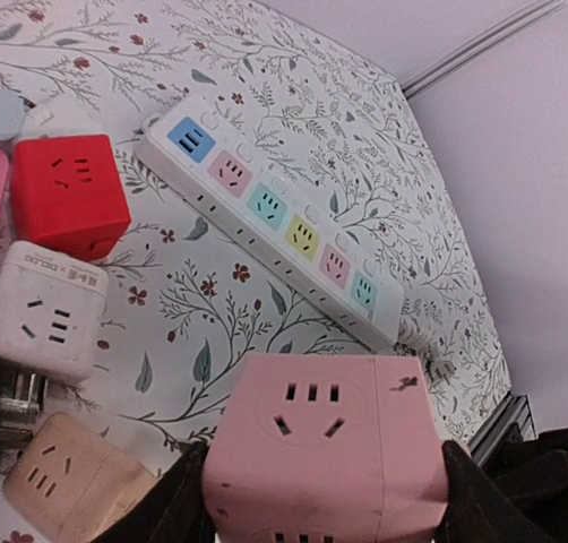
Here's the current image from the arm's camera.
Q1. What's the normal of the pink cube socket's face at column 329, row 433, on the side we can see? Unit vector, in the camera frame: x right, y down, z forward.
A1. x=-0.01, y=-0.91, z=-0.41

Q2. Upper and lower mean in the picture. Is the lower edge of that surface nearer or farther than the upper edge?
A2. Nearer.

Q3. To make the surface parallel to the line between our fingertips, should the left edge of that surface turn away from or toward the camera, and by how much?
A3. Turn it away from the camera by 1°.

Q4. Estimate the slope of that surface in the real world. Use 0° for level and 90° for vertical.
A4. 54°.

